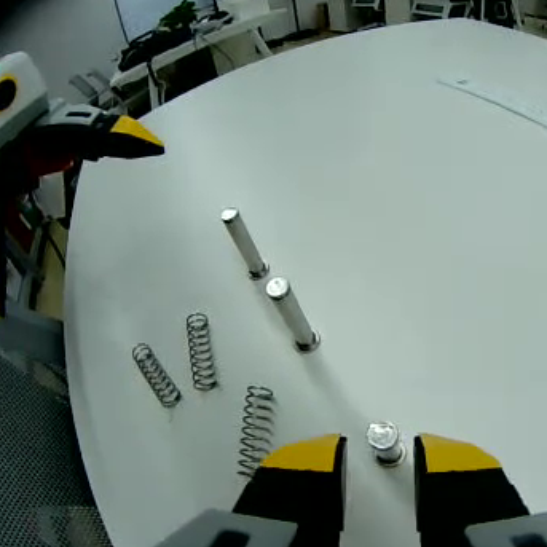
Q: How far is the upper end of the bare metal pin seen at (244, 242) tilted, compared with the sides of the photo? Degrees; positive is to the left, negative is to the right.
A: 28
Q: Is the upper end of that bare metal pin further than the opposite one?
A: No
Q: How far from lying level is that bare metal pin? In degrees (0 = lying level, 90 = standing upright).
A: 88°
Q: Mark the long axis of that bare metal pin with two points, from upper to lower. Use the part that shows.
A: (226, 208) and (262, 276)
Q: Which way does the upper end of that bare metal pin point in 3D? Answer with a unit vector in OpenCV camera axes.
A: x=-0.31, y=-0.60, z=-0.74
